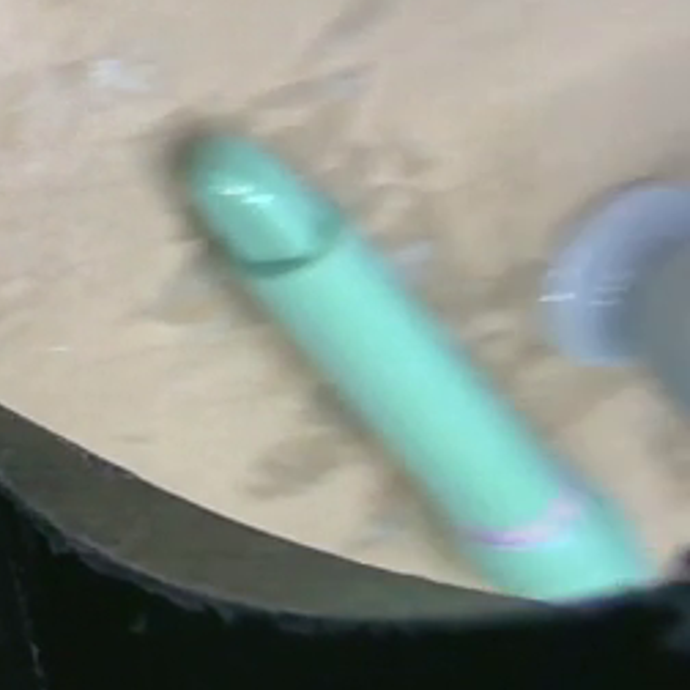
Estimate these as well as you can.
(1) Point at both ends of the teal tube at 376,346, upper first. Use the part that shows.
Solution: 199,140 and 598,600
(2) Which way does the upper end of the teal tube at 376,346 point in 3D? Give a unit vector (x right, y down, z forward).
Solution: (-0.40, -0.55, -0.73)
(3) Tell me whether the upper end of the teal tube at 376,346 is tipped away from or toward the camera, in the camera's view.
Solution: toward
